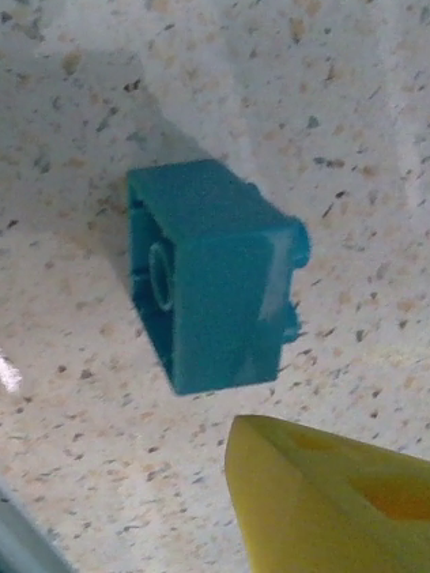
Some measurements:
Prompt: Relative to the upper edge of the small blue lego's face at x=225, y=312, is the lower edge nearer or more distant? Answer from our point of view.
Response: More distant.

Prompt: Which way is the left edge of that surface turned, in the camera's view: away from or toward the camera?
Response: Toward.

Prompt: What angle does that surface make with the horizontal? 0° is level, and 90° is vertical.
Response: 4°.

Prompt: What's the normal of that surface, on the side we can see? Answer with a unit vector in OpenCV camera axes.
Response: [0.30, 0.55, -0.78]

